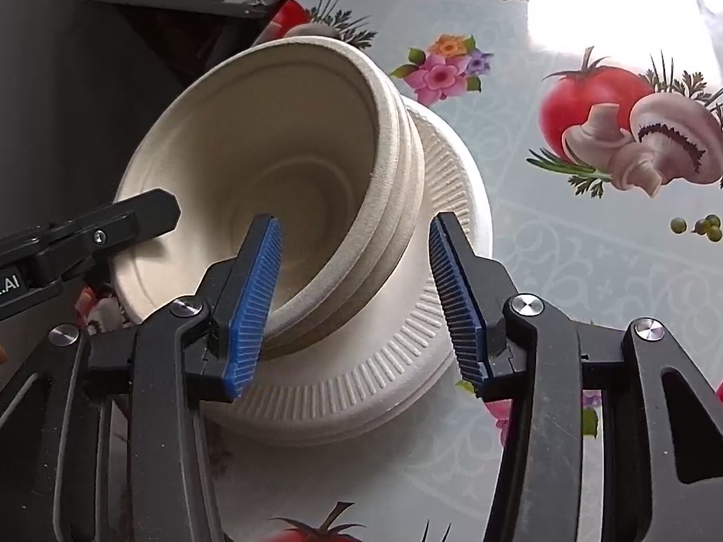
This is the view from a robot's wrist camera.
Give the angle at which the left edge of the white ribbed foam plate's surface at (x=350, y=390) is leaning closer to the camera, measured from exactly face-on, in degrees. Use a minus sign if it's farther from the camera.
-26
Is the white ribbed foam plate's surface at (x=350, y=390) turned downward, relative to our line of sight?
Nope
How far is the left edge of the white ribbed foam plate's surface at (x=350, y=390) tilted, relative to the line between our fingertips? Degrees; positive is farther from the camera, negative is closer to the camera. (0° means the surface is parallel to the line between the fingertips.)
26
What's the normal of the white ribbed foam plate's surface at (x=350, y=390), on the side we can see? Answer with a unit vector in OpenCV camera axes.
x=-0.42, y=-0.46, z=-0.79
